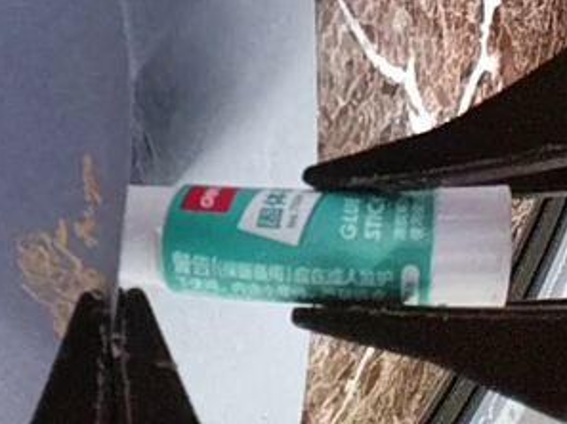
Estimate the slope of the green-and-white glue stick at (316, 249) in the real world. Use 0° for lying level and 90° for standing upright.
59 deg
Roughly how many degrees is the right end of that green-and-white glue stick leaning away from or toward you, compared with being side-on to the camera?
toward me by 12 deg
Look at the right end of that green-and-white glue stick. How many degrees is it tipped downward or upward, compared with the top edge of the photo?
downward by 4 deg
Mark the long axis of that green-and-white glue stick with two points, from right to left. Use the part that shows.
(511, 253) and (123, 229)
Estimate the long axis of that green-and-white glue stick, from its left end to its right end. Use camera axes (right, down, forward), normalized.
(0.97, 0.08, -0.24)
